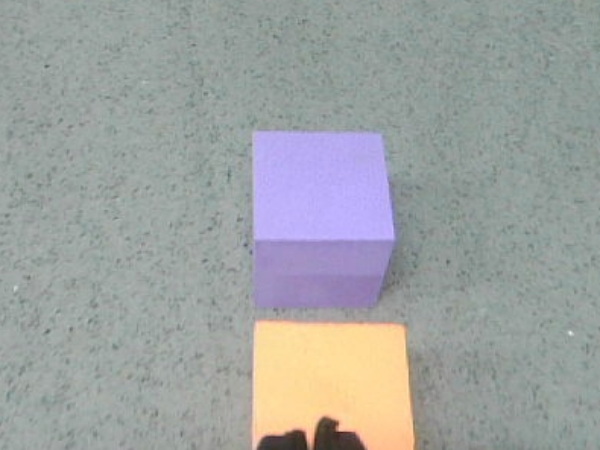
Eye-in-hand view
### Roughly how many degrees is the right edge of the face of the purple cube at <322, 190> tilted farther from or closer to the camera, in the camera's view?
5 degrees farther from the camera

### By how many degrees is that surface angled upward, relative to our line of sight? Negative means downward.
38

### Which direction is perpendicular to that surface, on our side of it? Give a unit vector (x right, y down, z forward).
x=0.05, y=-0.58, z=-0.81

